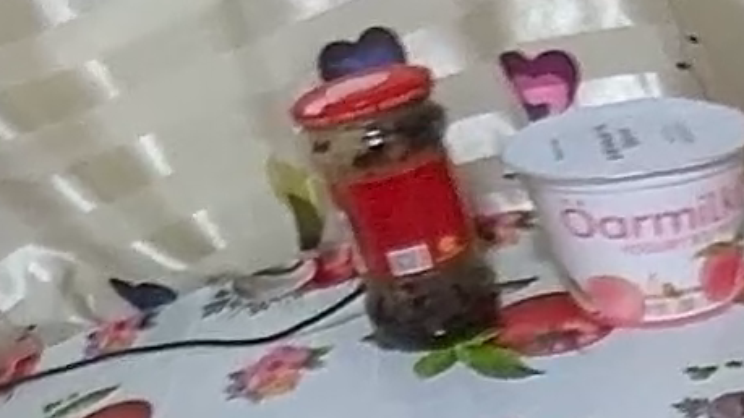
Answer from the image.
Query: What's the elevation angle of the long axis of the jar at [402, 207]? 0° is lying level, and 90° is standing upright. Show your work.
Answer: Ends: upper [352, 74]; lower [450, 343]
Axis, lower to upper (right, down, forward): (-0.31, -0.89, -0.33)
Up: (-0.30, -0.90, -0.31)
Result: 88°
